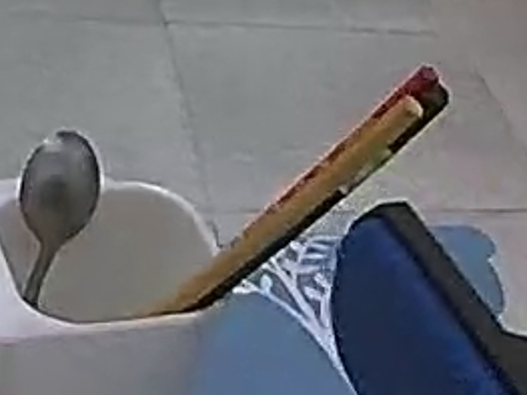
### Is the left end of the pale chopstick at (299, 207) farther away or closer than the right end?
Farther away

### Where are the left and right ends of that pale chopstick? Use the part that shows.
(154, 330) and (439, 77)

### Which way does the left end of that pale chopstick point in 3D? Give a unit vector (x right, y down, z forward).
x=-0.63, y=0.56, z=0.54

